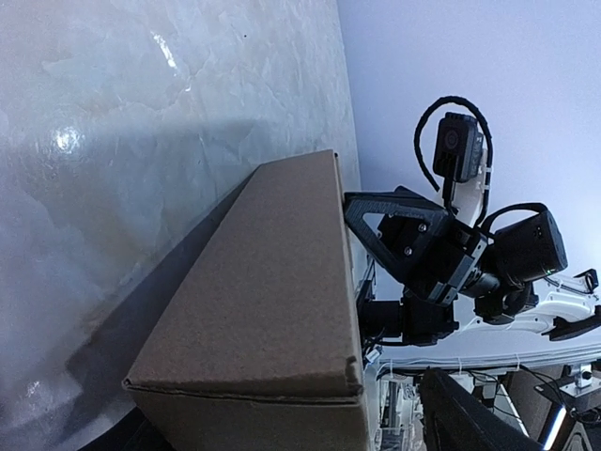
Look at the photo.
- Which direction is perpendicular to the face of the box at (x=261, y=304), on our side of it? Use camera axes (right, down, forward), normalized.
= (-0.19, -0.89, -0.40)
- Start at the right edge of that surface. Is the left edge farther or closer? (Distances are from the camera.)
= farther
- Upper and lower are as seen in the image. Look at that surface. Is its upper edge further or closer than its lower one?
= further
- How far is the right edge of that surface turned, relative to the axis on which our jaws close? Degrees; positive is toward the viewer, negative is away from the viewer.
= 10
